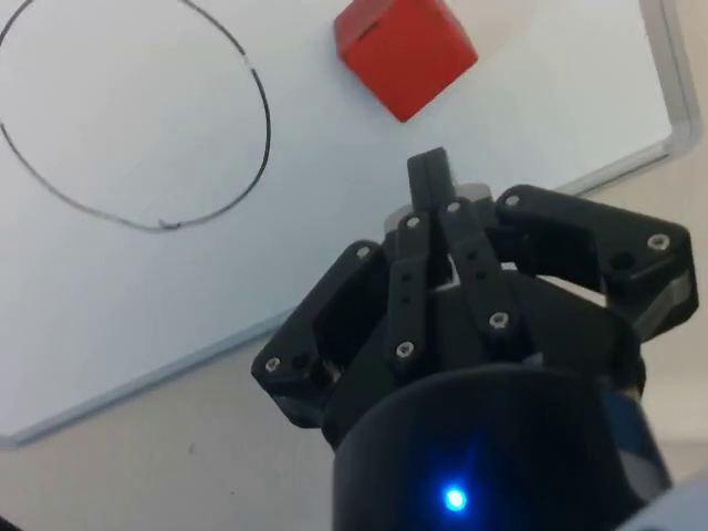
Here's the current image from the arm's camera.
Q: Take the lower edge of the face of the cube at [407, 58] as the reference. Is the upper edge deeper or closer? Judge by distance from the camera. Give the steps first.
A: Normal (right, down, forward): (-0.01, 0.66, -0.76)
Result: Closer.
